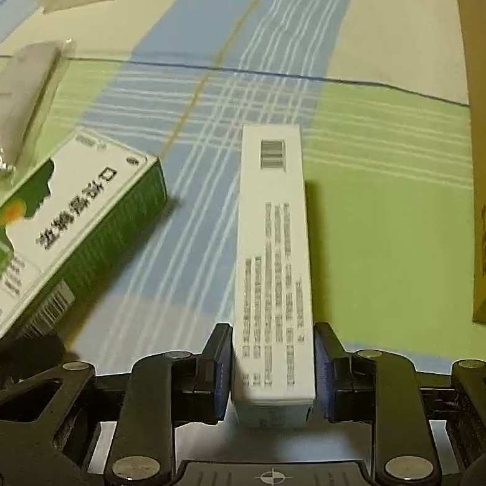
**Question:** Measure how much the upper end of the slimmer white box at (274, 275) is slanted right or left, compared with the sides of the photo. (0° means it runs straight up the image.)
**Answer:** left by 2°

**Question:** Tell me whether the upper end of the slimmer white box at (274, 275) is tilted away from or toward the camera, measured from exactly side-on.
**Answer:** away

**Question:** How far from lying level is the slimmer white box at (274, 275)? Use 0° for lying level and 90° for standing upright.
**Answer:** 8°

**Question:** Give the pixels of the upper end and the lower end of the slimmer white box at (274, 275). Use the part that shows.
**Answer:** (270, 124) and (278, 426)

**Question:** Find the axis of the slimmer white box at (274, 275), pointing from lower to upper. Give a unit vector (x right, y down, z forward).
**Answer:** (0.02, -0.75, 0.66)

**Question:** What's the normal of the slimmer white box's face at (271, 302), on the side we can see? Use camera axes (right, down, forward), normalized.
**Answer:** (-0.12, -0.65, -0.75)

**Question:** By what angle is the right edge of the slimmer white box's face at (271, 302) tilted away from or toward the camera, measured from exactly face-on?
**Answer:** toward by 5°

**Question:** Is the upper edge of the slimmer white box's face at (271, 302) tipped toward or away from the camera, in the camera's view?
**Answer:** away

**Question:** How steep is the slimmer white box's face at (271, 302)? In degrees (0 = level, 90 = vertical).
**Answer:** 8°

